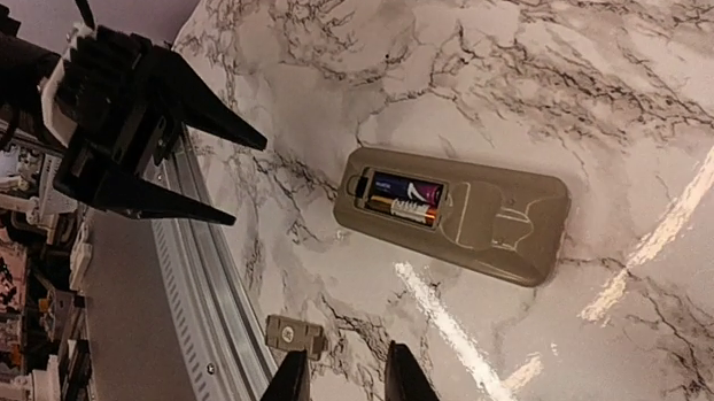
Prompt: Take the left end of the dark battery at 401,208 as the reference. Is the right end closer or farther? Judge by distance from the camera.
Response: closer

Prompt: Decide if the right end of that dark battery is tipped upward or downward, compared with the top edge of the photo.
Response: down

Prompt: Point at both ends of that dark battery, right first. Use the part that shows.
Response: 436,216 and 367,200

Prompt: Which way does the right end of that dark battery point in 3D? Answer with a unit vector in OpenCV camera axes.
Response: x=0.73, y=0.18, z=-0.66

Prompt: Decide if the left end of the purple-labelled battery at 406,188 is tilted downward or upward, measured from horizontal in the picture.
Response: up

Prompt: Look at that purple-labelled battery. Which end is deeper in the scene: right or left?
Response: left

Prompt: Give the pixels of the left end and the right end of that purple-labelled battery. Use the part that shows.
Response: 372,181 and 440,195

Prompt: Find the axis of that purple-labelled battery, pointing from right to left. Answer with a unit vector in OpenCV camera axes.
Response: x=-0.70, y=-0.18, z=0.70

